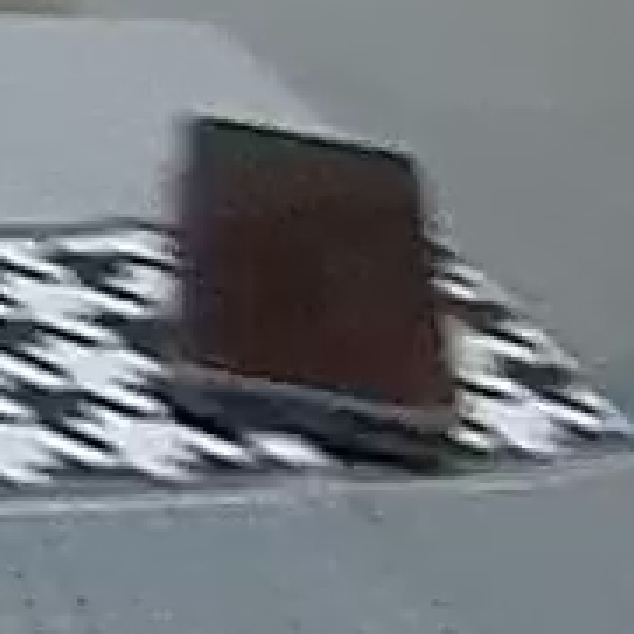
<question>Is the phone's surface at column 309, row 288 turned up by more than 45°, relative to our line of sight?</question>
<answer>yes</answer>
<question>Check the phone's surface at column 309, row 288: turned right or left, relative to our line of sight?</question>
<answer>right</answer>
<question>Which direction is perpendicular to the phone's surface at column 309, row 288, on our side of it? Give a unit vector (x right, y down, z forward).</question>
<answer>[0.21, -0.88, -0.43]</answer>
